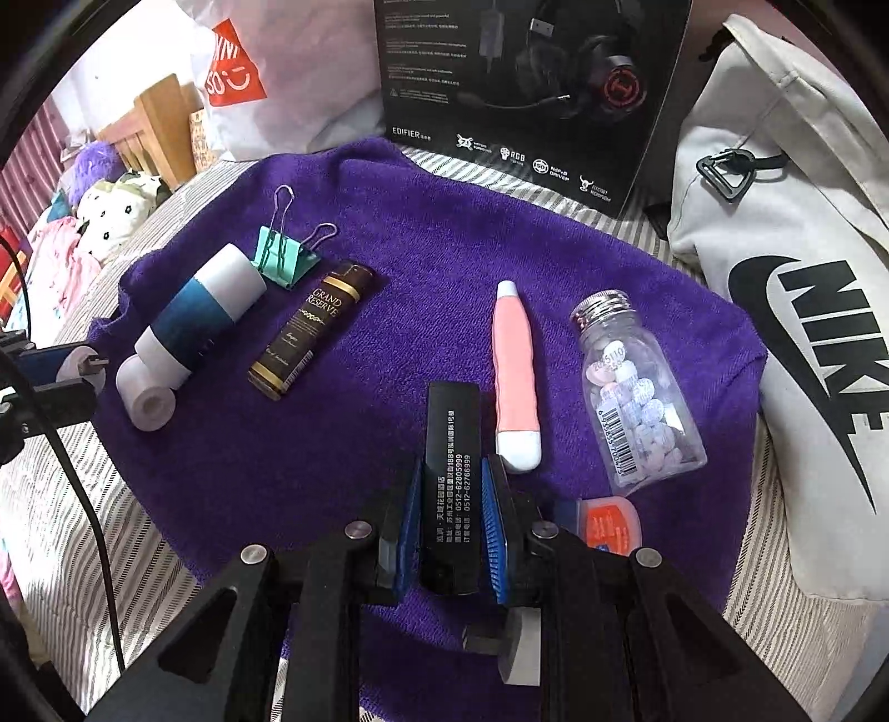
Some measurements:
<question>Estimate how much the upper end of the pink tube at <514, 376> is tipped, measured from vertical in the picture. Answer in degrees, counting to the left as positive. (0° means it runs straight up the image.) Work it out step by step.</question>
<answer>Ends: upper <504, 280>; lower <520, 473>
Result: 5</answer>
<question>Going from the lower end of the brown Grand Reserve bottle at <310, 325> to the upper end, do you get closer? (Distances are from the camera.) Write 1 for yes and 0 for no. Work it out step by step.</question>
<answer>Ends: upper <362, 261>; lower <262, 393>
Axis, lower to upper (right, down, forward): [0.45, -0.79, 0.41]
Result: 0</answer>
